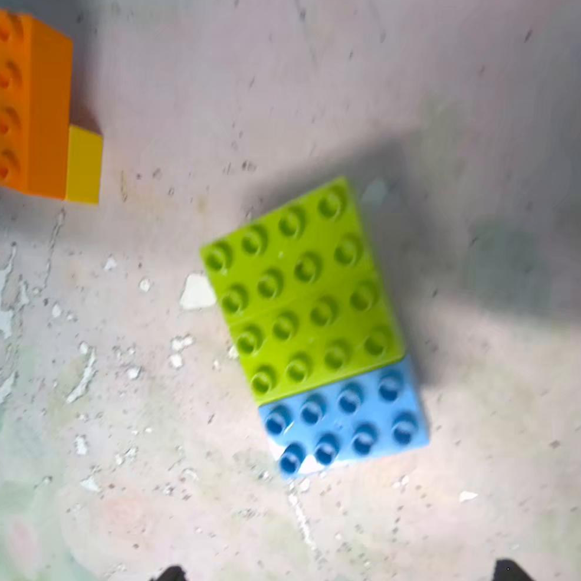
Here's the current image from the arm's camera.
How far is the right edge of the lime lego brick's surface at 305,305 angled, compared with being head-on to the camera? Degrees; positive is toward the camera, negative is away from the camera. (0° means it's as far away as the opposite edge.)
18
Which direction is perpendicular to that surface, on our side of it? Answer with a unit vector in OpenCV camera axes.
[-0.34, 0.02, -0.94]
